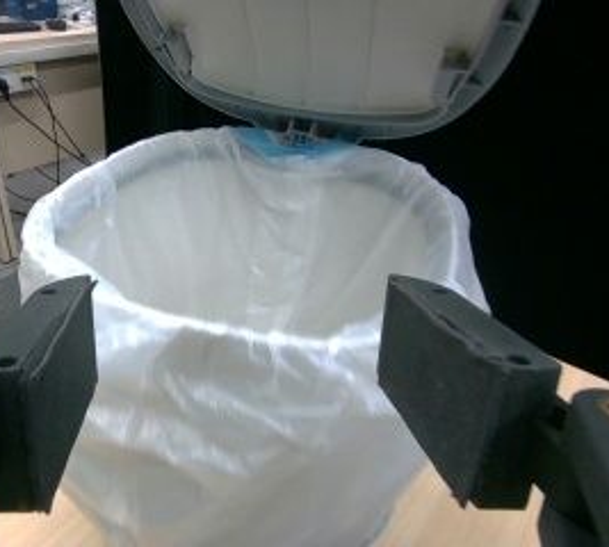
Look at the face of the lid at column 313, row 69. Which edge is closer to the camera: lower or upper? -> the upper edge
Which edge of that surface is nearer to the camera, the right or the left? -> the right edge
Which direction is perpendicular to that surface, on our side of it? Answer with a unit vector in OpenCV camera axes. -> [-0.26, 0.88, -0.41]
